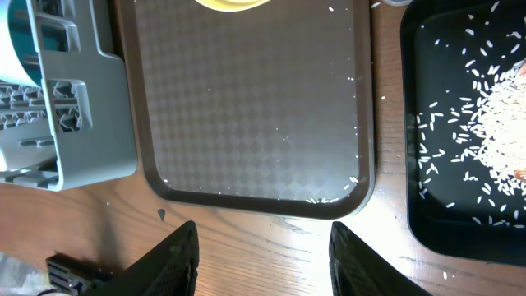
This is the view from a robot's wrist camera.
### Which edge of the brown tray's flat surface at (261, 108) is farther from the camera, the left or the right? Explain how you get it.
Normal (right, down, forward): x=-0.46, y=0.17, z=-0.87
Result: The left edge

